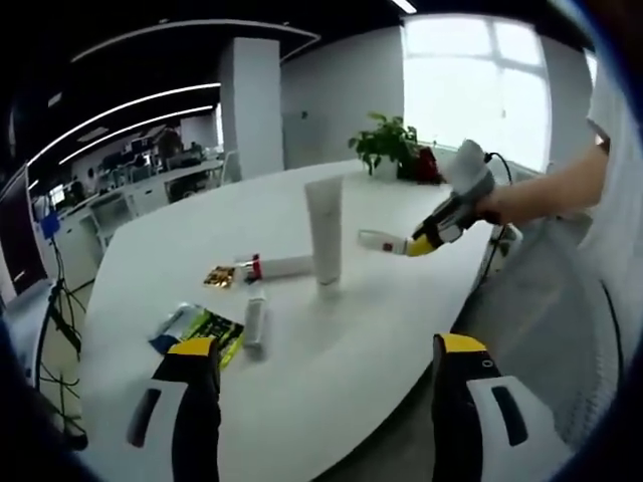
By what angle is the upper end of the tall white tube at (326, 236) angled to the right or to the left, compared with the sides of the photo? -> To the left by 4°.
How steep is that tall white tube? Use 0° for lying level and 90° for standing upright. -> 87°.
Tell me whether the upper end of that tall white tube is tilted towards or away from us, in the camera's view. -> Towards us.
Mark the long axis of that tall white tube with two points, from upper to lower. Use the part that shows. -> (322, 177) and (330, 295)
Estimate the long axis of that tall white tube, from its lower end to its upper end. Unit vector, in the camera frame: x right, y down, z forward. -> [-0.07, -0.88, -0.47]
